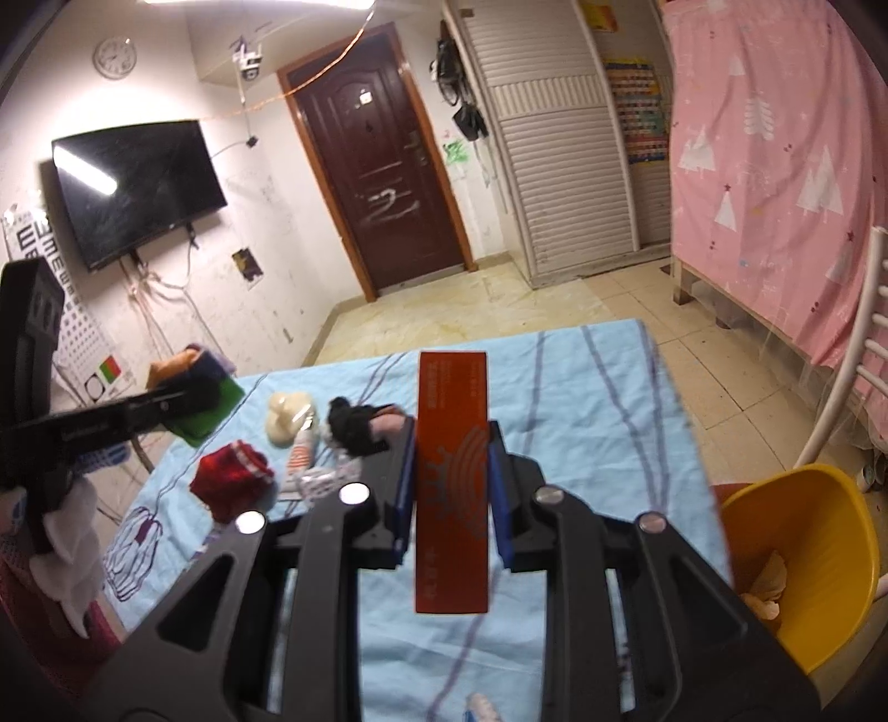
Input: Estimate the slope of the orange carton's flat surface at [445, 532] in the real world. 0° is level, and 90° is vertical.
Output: 37°.
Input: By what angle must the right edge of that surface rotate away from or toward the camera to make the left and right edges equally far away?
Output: Turn it 1° toward the camera.
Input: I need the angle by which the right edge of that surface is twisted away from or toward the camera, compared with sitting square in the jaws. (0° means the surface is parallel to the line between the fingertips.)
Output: 1° away.
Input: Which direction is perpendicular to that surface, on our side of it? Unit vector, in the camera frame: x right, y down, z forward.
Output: [0.01, -0.36, -0.93]
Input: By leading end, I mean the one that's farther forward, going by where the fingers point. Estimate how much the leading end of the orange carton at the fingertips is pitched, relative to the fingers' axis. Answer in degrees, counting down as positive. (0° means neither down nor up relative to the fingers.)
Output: -52
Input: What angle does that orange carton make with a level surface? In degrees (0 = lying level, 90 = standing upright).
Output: 31°.
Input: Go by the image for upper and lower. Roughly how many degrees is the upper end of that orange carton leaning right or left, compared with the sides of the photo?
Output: 1° right.
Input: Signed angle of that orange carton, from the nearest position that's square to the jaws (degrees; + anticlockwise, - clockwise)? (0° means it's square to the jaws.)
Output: -1
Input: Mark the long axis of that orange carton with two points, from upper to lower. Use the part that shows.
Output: [454, 352] and [451, 613]
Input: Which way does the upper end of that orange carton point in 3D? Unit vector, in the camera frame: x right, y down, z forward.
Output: [0.02, -0.93, 0.36]
